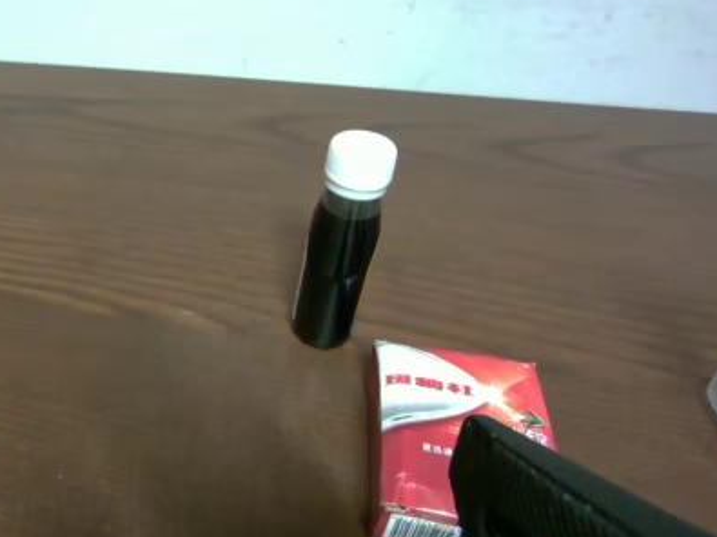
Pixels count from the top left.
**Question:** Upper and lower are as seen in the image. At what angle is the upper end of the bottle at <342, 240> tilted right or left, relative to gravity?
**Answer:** Right by 1°

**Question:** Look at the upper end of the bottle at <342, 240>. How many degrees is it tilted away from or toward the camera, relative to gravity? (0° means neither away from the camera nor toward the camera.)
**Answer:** Away by 1°

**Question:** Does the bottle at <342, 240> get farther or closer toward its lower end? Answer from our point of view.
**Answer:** Farther

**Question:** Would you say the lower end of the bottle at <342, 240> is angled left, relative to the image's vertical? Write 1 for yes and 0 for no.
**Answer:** 1

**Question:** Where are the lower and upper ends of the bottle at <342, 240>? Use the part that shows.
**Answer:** <315, 346> and <369, 131>

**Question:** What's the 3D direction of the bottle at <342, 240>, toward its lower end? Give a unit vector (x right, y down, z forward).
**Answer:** [-0.21, 0.76, 0.61]

